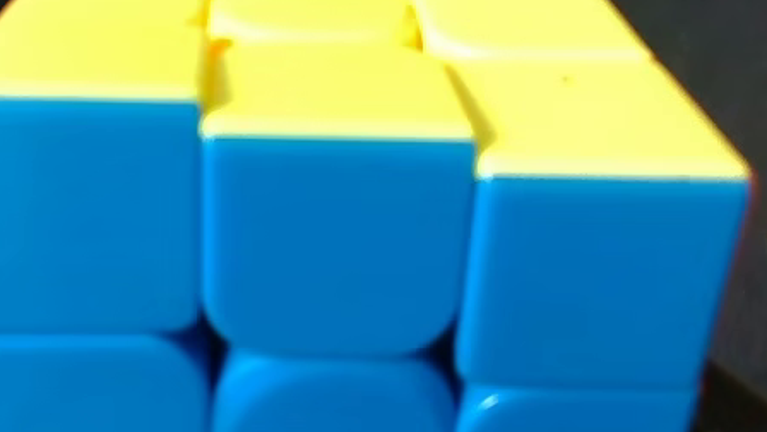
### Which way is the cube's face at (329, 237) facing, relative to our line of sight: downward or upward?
Downward

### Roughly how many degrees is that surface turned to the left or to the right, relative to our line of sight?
To the right by 2 deg

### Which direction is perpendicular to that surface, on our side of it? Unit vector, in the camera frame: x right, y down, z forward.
x=0.08, y=0.50, z=-0.86

